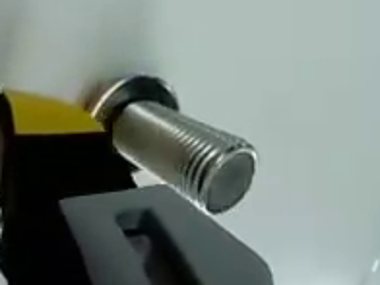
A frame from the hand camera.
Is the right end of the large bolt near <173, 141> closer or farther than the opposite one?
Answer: closer
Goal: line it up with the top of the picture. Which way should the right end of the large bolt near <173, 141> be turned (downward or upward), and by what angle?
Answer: turn it upward by 39 degrees
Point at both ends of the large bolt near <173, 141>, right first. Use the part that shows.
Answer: <242, 197> and <101, 83>
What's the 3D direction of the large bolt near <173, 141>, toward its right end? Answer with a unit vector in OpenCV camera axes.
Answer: x=0.56, y=0.43, z=-0.71
